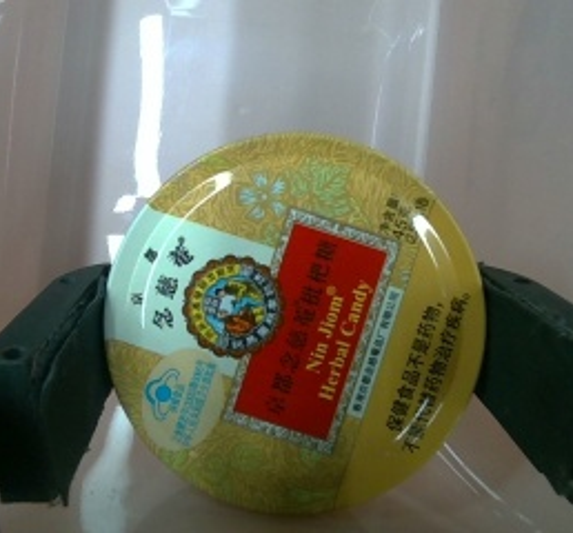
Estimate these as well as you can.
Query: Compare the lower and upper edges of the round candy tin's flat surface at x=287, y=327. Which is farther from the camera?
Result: lower
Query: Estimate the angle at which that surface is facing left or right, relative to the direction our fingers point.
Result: left by 1 deg
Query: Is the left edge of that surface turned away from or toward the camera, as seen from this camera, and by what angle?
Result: toward by 5 deg
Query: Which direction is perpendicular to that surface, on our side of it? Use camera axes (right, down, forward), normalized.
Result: (0.08, 0.08, -0.99)
